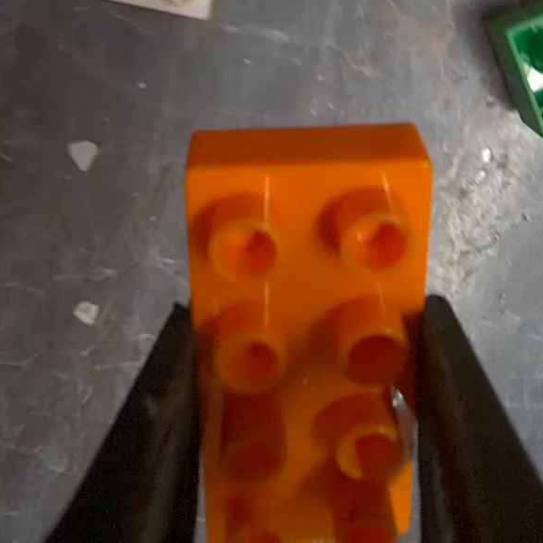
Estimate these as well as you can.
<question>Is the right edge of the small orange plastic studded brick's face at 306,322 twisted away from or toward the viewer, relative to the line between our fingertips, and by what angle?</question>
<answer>3 deg away from the viewer</answer>
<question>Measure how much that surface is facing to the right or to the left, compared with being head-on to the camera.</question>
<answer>5 deg to the right</answer>
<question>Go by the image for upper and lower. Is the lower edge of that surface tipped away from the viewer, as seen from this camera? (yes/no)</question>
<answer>Yes</answer>
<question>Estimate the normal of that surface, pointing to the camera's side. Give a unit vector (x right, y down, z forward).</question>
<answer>x=0.02, y=0.57, z=-0.82</answer>
